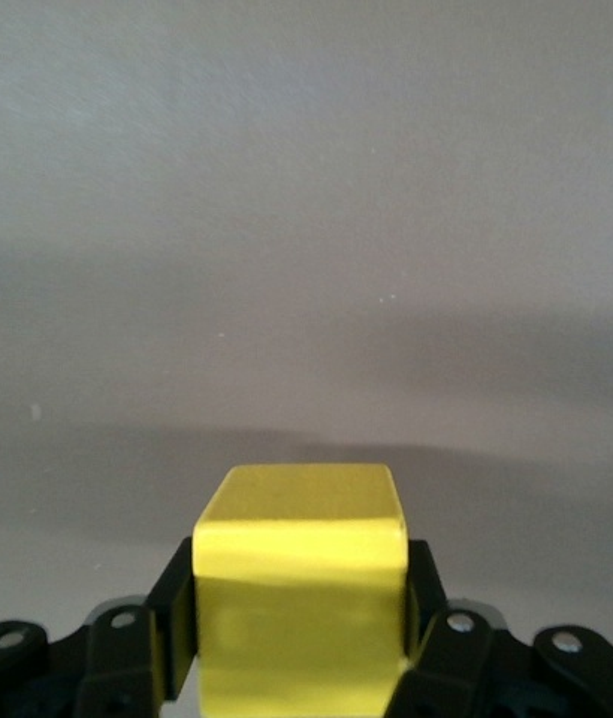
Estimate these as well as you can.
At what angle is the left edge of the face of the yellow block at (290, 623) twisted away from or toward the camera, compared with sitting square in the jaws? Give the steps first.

Normal (right, down, forward): x=-0.07, y=0.05, z=-1.00
Line between the fingertips: x=1.00, y=-0.01, z=-0.06
Result: 0°

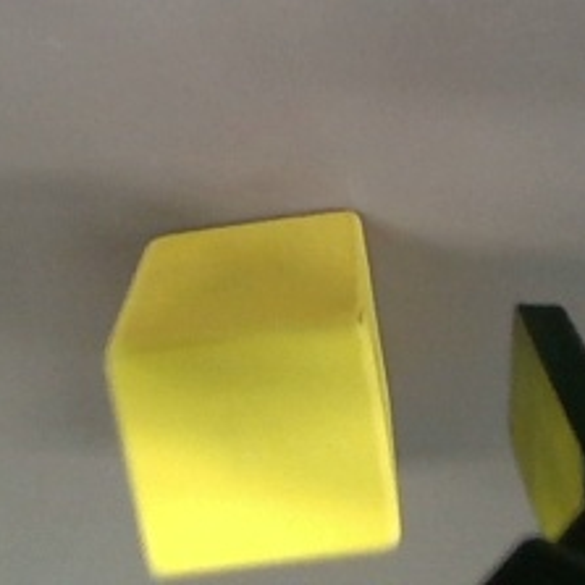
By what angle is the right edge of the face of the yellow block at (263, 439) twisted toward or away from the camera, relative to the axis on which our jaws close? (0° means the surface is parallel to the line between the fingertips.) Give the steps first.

Normal (right, down, forward): x=-0.03, y=0.47, z=-0.88
Line between the fingertips: x=1.00, y=-0.02, z=0.01
Result: Toward by 3°

